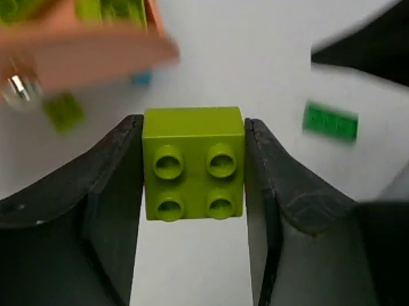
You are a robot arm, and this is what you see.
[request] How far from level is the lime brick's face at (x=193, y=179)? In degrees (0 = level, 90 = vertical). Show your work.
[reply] Normal (right, down, forward): (0.03, 0.56, -0.83)
Up: (0.18, -0.25, -0.95)
Result: 49 deg
